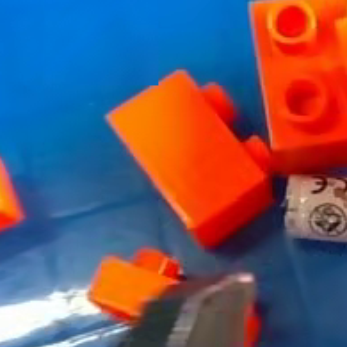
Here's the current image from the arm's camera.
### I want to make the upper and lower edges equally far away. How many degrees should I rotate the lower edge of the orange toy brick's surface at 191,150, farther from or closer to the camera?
Turn it 25 degrees farther from the camera

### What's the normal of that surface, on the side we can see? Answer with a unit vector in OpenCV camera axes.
[-0.19, -0.39, -0.90]

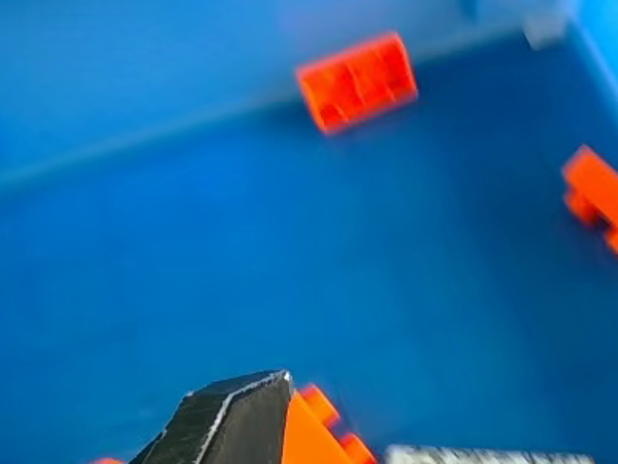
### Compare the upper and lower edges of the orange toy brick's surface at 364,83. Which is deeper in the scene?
Lower

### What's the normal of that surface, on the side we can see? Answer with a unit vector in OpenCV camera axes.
[0.23, 0.37, -0.90]

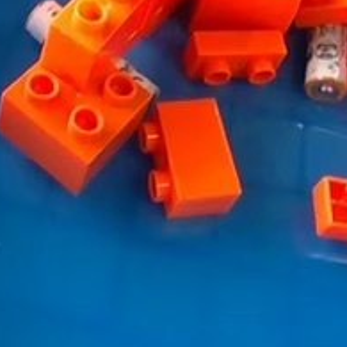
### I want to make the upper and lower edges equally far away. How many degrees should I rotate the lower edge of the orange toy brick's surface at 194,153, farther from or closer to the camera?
Turn it 27 degrees farther from the camera

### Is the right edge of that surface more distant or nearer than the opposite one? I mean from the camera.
More distant

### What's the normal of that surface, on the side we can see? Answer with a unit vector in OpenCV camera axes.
[0.20, -0.42, -0.89]

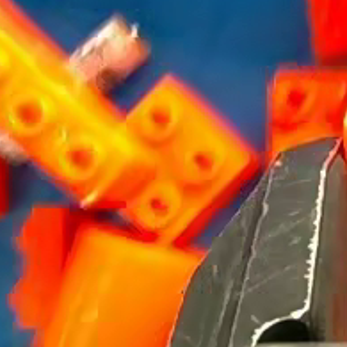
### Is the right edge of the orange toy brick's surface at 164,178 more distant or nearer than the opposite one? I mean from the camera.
Nearer

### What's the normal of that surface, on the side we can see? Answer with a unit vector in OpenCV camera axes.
[-0.25, -0.08, -0.96]

